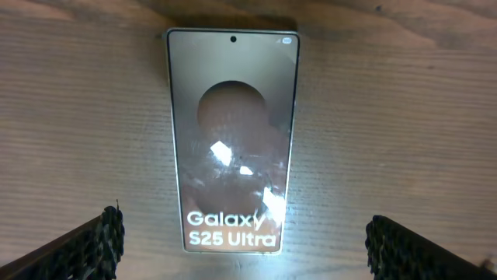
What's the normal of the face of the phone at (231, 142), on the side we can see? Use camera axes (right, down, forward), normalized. (0.02, 0.35, -0.94)
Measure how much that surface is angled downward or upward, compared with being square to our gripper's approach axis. Up by 6°.
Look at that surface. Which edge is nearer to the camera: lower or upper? Upper.
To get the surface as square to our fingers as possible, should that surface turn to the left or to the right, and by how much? Turn it left by 2°.
